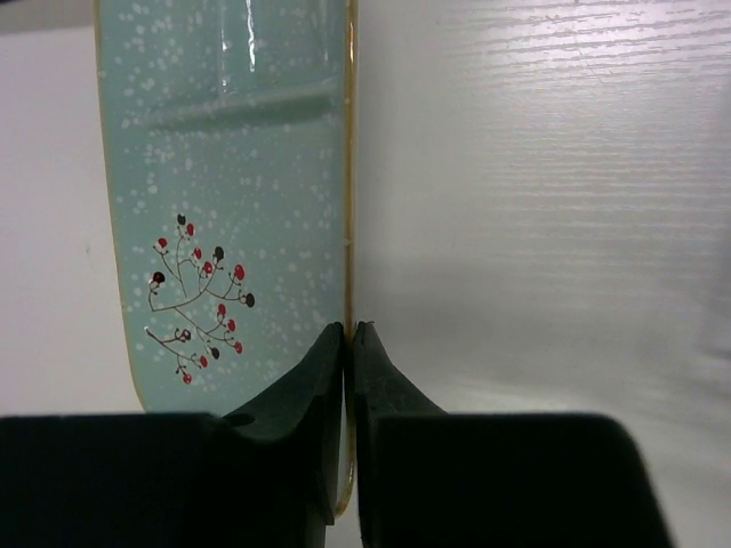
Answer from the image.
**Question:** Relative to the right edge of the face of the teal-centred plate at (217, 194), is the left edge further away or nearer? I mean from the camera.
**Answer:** further away

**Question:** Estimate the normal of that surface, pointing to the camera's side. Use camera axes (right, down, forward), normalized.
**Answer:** x=-0.27, y=0.18, z=-0.95

